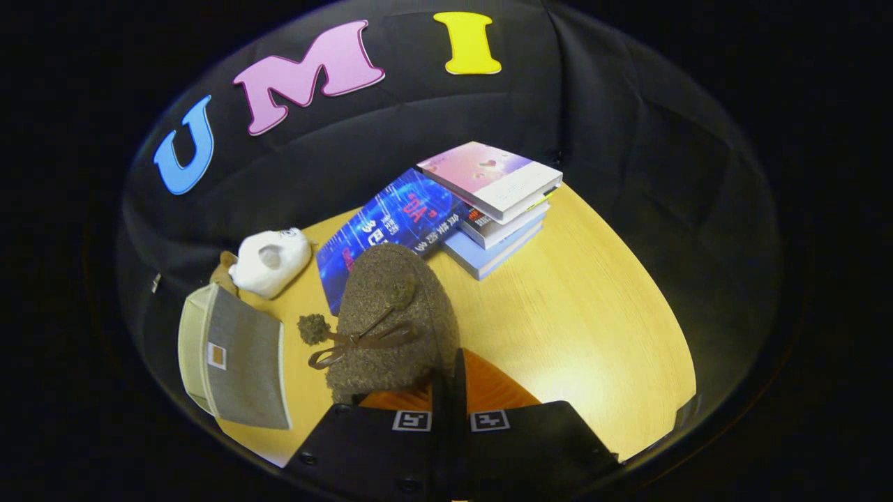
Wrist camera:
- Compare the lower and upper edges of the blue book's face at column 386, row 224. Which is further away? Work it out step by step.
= Normal (right, down, forward): [-0.40, -0.45, -0.80]
Result: The upper edge.
